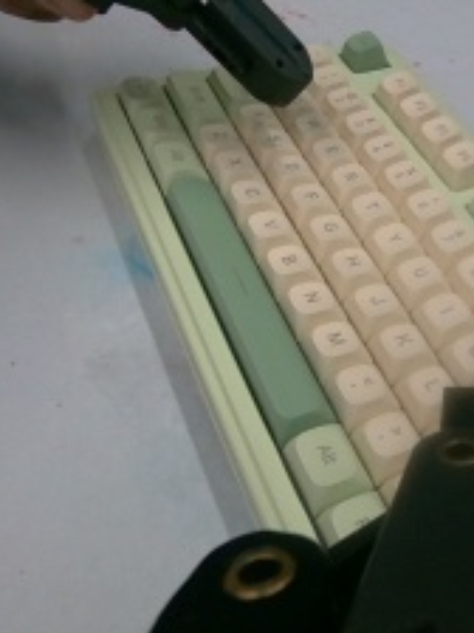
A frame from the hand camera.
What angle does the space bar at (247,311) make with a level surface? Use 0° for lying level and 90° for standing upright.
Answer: 0°
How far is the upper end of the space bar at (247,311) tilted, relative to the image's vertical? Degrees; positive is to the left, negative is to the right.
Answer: 26
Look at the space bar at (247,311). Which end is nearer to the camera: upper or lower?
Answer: lower
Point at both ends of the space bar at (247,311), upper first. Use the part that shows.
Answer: (182,177) and (307,435)
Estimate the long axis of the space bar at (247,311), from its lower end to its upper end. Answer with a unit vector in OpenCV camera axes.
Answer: (-0.31, -0.70, 0.64)
